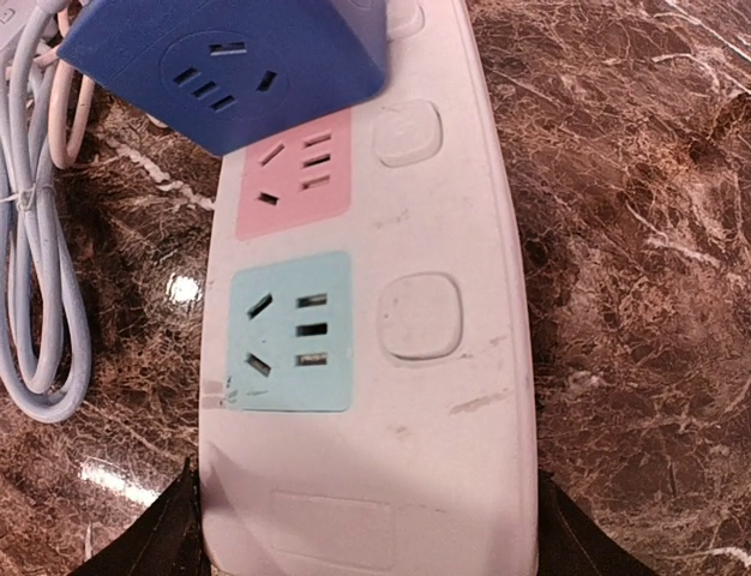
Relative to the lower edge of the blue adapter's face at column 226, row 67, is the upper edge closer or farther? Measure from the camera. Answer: closer
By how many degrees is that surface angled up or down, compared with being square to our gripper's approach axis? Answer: down by 45°
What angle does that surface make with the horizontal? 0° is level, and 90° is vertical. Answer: 82°
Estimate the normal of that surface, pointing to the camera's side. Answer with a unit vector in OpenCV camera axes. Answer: (0.04, 0.94, -0.33)
